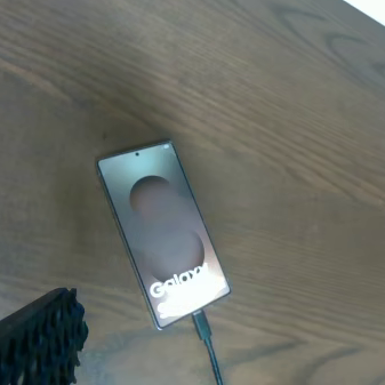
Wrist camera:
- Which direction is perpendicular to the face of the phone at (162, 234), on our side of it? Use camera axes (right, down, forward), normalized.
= (0.32, -0.24, -0.91)
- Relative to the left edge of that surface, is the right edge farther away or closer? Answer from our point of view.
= Farther away
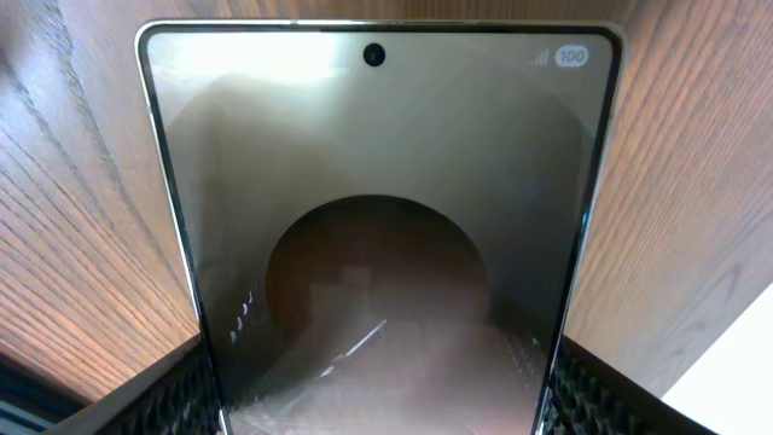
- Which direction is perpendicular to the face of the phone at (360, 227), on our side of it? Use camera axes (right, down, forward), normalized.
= (-0.01, 0.38, -0.93)
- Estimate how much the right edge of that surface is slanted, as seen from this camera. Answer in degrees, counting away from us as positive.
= -4
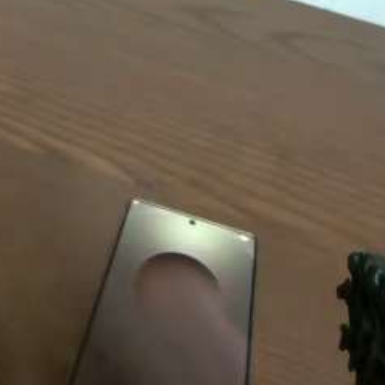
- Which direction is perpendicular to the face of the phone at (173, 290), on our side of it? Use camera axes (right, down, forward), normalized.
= (0.22, -0.60, -0.77)
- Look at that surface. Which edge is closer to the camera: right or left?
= Left
